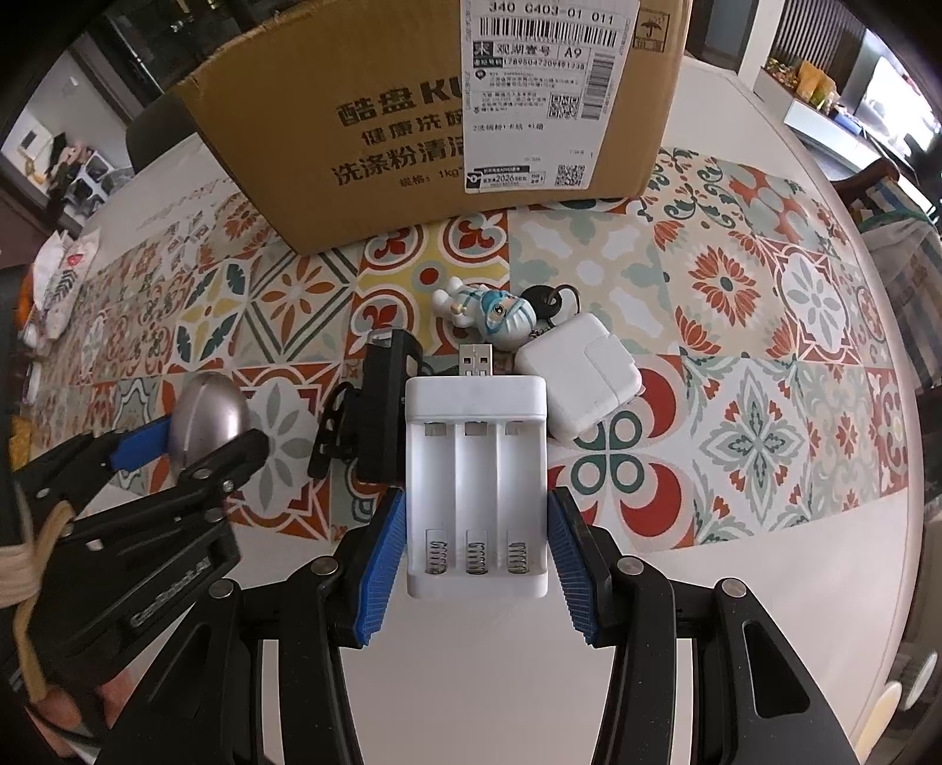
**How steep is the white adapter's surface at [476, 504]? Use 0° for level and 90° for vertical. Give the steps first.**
Normal (right, down, forward): [-0.04, -0.27, -0.96]
Up: [-0.13, -0.30, -0.95]
Result: 5 degrees

